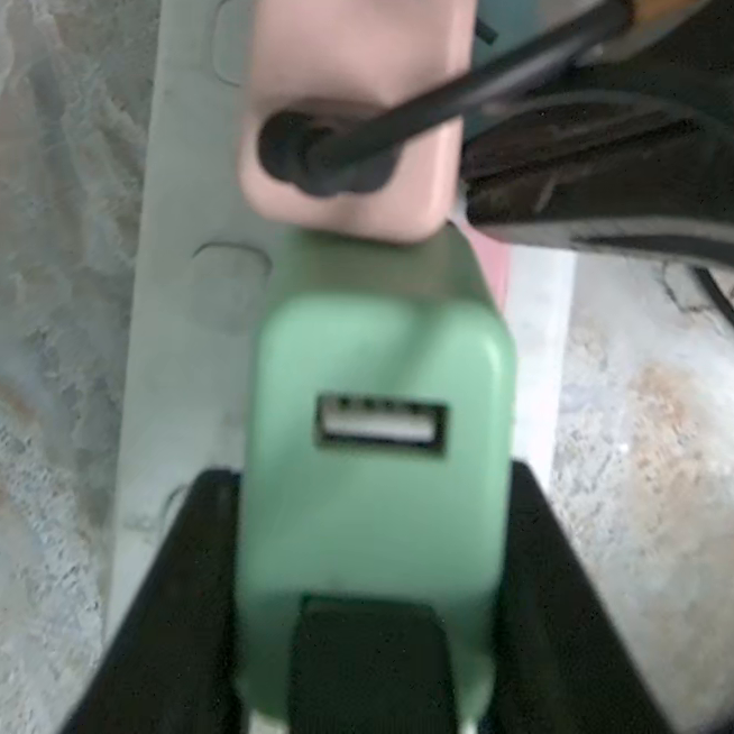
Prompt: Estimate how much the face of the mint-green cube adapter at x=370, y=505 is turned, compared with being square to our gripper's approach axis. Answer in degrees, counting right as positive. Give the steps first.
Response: Normal (right, down, forward): (0.00, 0.40, -0.92)
Fingers: (-0.01, -0.73, 0.68)
Result: 0

